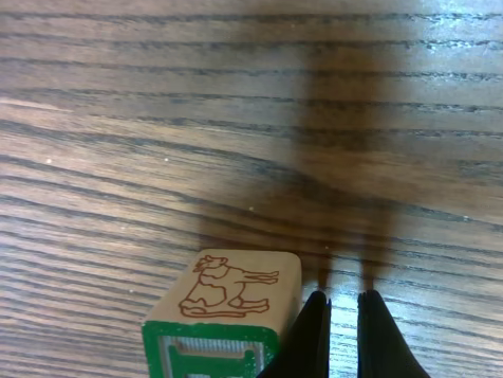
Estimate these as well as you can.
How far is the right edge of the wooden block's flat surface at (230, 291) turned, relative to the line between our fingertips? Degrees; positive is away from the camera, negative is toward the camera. 1
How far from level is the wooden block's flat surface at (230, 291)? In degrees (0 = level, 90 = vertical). 85 degrees
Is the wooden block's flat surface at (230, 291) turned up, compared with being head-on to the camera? Yep
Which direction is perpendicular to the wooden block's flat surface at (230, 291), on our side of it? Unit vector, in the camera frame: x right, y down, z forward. (-0.06, -0.92, -0.40)
